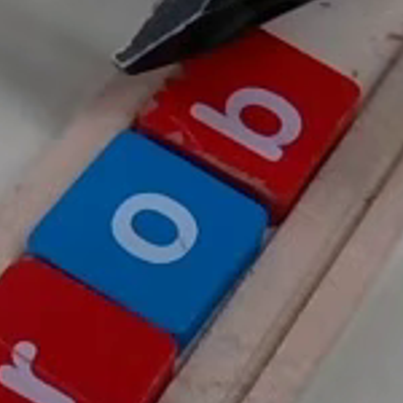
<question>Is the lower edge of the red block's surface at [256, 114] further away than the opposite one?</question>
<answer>no</answer>
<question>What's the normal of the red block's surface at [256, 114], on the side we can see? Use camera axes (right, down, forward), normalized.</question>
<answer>x=0.11, y=-0.56, z=-0.82</answer>
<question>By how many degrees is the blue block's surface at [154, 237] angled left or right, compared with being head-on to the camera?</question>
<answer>5° right</answer>
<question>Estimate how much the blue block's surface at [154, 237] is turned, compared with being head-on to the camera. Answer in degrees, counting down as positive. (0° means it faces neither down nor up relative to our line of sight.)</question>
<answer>-35</answer>
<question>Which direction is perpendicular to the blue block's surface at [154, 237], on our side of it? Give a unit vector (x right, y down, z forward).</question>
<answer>x=0.12, y=-0.59, z=-0.80</answer>
